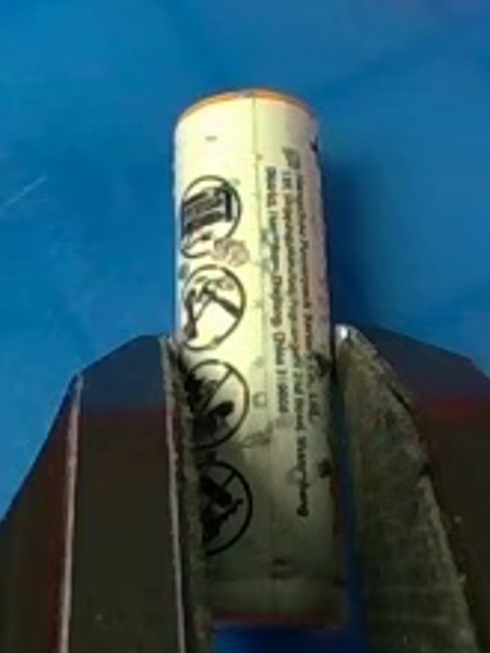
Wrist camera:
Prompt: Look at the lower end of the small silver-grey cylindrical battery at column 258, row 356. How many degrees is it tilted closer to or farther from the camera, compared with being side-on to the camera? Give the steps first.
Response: Ends: lower column 272, row 625; upper column 243, row 92
Axis, upper to lower (right, down, forward): (0.04, 0.91, -0.41)
Result: closer by 24 degrees

